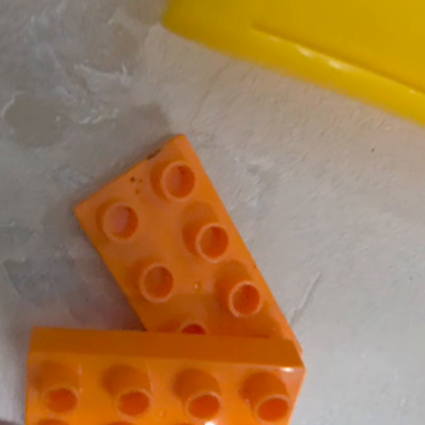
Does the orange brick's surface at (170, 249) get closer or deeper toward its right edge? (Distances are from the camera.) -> deeper
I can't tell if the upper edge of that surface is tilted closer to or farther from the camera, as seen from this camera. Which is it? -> closer
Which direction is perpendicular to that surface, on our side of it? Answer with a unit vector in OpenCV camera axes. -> x=0.27, y=0.09, z=-0.96
